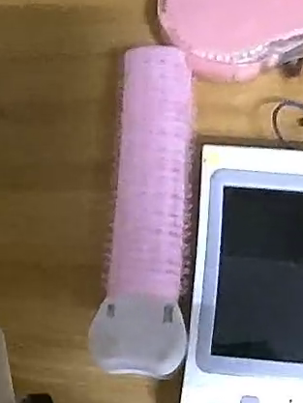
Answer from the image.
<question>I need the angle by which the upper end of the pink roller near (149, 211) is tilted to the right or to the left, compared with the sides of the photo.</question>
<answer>5° to the right</answer>
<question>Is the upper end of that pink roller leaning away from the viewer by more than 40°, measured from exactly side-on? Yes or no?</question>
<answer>no</answer>
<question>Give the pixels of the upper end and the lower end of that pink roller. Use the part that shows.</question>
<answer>(160, 46) and (129, 376)</answer>
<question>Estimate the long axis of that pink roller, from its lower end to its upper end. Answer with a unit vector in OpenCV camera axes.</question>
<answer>[0.09, -0.94, 0.33]</answer>
